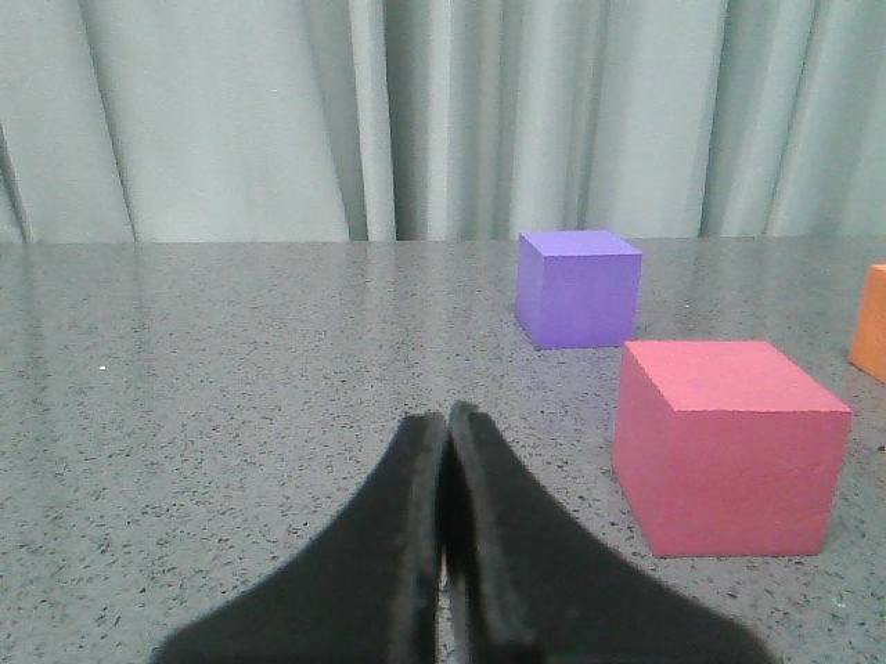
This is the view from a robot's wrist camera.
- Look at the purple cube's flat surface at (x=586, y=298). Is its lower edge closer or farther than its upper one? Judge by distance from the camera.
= farther
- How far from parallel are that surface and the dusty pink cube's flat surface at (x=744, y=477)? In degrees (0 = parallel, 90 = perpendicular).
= 7 degrees
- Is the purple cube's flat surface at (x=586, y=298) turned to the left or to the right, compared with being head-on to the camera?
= right
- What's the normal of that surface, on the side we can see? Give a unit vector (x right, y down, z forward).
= (0.12, 0.38, -0.92)
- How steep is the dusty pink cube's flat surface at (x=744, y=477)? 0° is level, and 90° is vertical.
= 90 degrees
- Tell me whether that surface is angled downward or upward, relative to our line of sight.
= down
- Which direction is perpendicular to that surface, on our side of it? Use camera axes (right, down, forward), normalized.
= (0.00, 0.38, -0.93)
